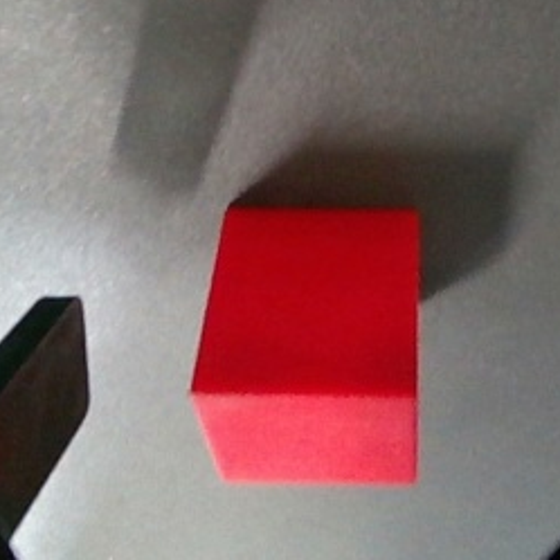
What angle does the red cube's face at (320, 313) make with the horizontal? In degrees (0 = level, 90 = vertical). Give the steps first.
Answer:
Normal (right, down, forward): x=-0.11, y=-0.58, z=-0.80
Up: x=-0.12, y=0.85, z=-0.52
Result: 86 deg.
